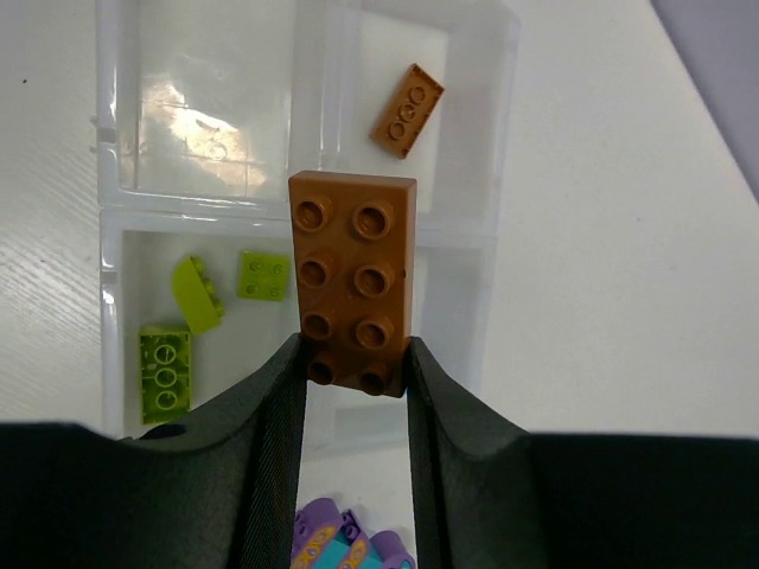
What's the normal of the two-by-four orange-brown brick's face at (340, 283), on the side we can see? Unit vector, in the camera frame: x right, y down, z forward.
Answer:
(-0.18, 0.43, -0.88)
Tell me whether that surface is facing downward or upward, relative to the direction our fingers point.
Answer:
up
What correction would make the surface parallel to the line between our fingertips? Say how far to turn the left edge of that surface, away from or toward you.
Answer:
turn it toward me by 10 deg
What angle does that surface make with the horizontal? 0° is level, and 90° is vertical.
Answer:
36 deg
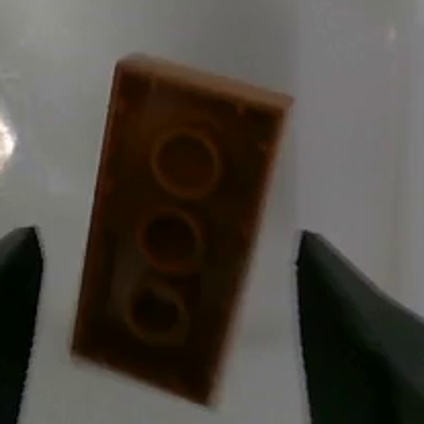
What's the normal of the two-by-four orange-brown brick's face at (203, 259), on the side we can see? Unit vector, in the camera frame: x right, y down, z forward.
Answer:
(-0.14, 0.21, -0.97)
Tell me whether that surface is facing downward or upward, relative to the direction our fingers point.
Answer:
up
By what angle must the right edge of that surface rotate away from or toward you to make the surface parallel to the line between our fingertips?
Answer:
turn it away from me by 9 deg
